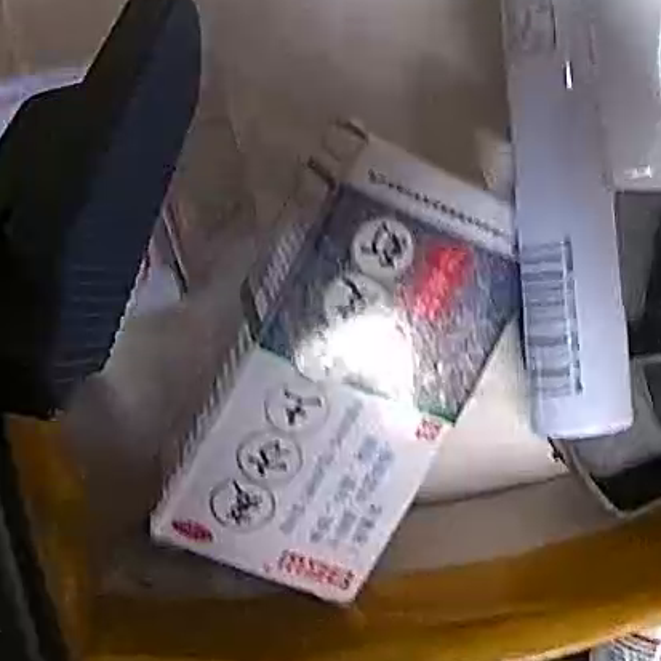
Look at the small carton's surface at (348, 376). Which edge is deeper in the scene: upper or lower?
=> Lower.
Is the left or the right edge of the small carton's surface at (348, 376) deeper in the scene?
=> Right.
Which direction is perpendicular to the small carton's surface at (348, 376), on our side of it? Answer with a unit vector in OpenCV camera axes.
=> [0.13, 0.28, -0.95]
